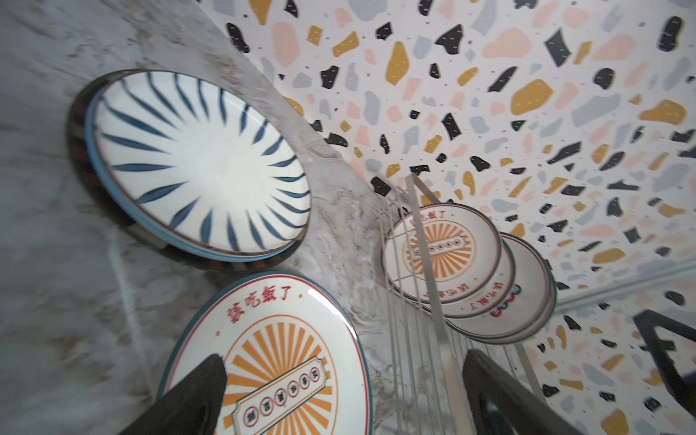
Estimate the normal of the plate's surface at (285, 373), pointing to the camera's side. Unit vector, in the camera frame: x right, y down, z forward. [0.70, -0.48, -0.54]
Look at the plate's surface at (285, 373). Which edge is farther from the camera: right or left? The right edge
